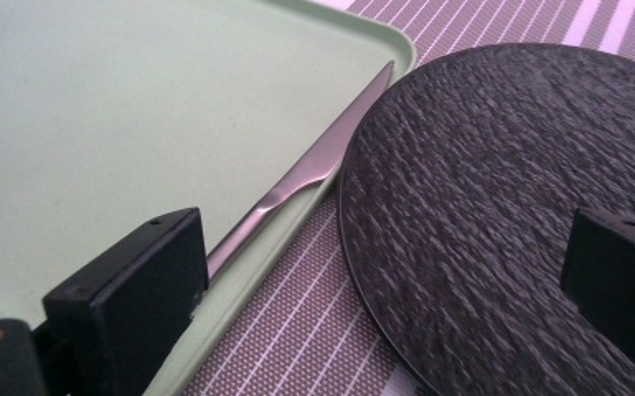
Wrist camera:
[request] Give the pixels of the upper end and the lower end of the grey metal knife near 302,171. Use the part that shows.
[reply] 398,68 and 205,277
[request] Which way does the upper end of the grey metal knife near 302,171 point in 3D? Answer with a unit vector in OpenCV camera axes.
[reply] [0.64, -0.73, 0.26]
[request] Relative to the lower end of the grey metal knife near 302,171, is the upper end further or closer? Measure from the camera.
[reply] further
